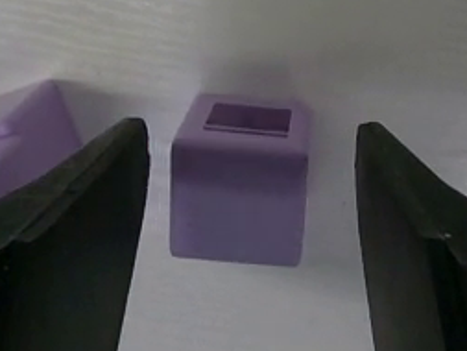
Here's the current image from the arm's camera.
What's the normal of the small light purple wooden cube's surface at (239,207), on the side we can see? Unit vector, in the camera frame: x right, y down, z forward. x=-0.14, y=0.45, z=-0.88
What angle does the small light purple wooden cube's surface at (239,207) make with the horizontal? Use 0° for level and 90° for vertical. 1°.
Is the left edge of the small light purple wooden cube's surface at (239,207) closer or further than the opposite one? Further.
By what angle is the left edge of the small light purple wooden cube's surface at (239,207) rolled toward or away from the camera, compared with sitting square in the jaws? Away by 4°.
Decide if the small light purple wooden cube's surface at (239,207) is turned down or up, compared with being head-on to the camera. Down.
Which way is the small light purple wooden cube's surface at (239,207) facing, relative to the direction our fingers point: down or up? Up.
